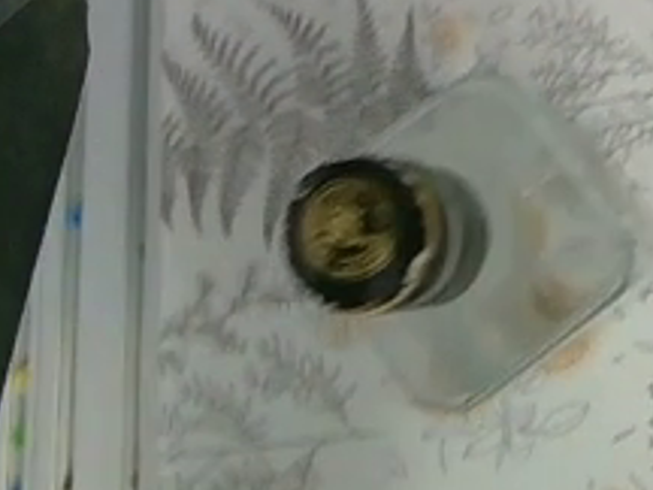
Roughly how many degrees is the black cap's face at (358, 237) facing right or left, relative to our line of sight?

19 degrees left.

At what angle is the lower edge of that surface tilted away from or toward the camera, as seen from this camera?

2 degrees away.

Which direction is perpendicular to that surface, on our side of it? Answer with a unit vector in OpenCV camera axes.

x=-0.35, y=0.03, z=-0.94

